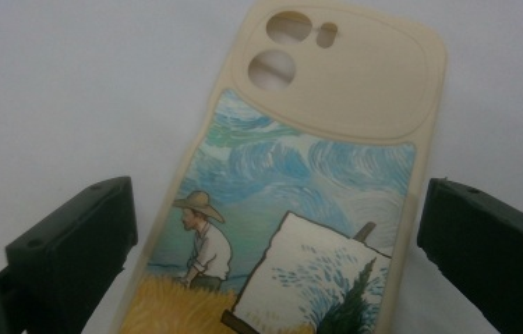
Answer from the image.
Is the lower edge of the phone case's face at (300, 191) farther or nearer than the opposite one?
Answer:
nearer
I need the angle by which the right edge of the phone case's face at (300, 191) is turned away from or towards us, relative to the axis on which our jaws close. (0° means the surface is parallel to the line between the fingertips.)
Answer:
towards us by 4°
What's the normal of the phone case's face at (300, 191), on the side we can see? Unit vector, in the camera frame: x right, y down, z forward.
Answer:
[-0.02, -0.32, -0.95]
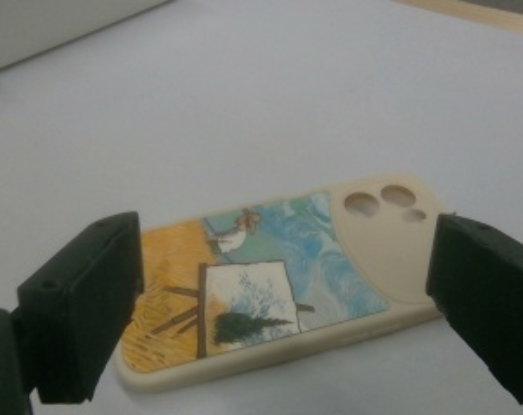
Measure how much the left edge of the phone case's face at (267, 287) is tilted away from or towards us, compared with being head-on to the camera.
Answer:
away from us by 1°
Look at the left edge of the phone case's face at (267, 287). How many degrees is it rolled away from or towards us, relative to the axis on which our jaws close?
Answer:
away from us by 3°
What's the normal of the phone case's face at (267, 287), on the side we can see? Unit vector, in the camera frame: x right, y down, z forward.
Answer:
[-0.03, -0.65, -0.76]
